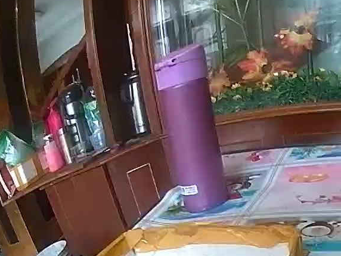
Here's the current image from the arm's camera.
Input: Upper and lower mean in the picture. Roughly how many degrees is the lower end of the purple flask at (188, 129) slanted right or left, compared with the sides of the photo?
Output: 12° right
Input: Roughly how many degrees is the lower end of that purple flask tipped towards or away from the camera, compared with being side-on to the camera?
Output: 8° away from the camera
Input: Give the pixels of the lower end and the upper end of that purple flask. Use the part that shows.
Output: (207, 209) and (175, 49)
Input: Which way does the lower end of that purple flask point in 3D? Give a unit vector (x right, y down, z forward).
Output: x=0.27, y=0.96, z=0.11
